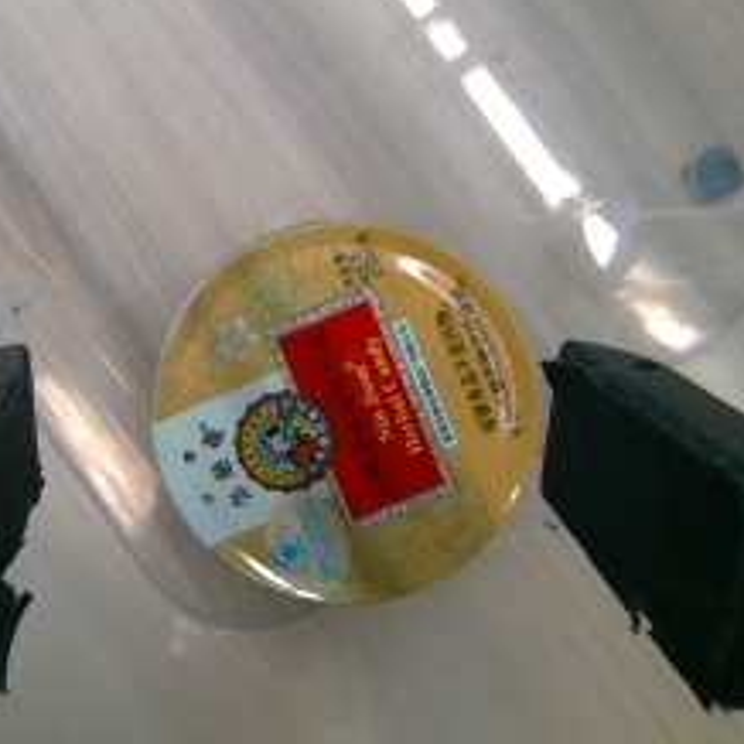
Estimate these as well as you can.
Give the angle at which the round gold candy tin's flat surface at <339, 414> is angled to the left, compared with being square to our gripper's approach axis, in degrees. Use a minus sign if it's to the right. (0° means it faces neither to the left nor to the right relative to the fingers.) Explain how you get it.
Normal (right, down, forward): [0.12, 0.06, -0.99]
Fingers: [-0.18, -0.35, 0.92]
Result: 4
